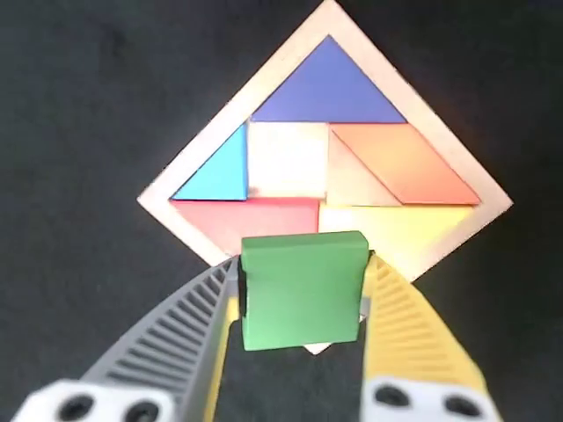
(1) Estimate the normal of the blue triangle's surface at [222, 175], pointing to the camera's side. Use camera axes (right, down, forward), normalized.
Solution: (-0.05, 0.26, -0.96)
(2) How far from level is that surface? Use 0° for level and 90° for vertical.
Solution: 5°.
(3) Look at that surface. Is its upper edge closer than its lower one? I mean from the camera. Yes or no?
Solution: Yes.
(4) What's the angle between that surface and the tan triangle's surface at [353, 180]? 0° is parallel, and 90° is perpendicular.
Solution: 5°.
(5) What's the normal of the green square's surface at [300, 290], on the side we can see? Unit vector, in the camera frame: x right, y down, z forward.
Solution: (0.09, 0.39, -0.92)
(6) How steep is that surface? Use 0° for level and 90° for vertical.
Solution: 8°.
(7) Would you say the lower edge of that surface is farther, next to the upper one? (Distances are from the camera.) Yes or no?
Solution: Yes.
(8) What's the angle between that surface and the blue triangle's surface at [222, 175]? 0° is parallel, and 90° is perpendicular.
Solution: 11°.
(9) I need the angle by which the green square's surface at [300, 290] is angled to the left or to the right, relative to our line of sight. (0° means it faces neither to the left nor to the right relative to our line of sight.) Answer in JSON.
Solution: {"direction": "right", "degrees": 9}
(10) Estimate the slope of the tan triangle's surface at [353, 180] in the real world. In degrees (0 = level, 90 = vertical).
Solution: 0°.
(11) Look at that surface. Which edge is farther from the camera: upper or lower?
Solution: Lower.
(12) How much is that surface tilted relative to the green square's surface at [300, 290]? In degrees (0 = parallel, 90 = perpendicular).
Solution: 8°.
